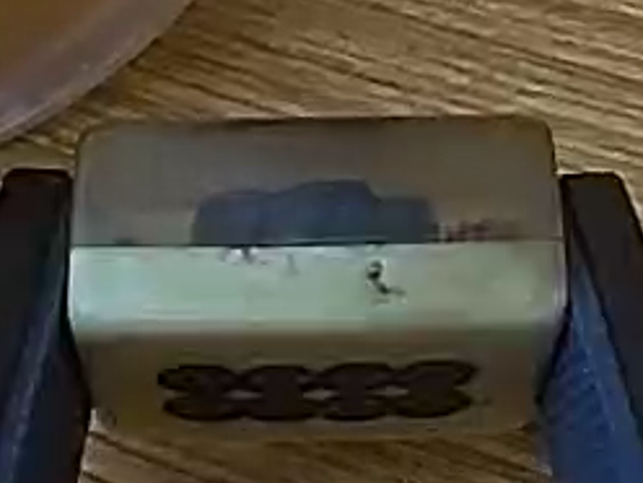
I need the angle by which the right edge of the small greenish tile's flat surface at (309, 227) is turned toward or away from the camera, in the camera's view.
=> 0 degrees
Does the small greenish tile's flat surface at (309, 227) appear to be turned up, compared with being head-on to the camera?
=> yes
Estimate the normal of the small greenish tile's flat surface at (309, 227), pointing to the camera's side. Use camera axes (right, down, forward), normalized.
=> [0.00, -0.51, -0.86]
